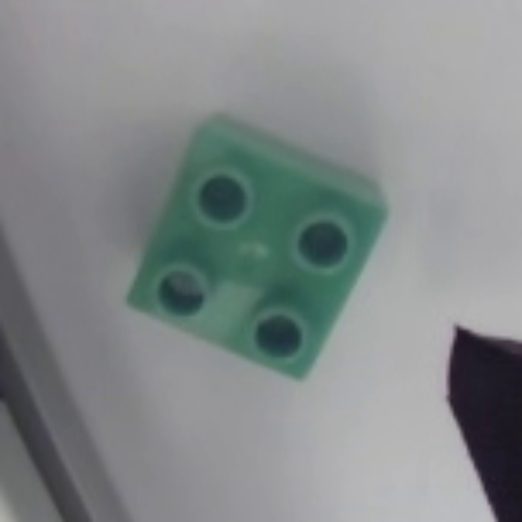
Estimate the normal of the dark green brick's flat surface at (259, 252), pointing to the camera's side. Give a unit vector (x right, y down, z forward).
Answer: (-0.03, 0.26, -0.96)
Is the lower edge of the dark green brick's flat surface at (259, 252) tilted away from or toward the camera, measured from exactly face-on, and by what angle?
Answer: 15° away from the camera
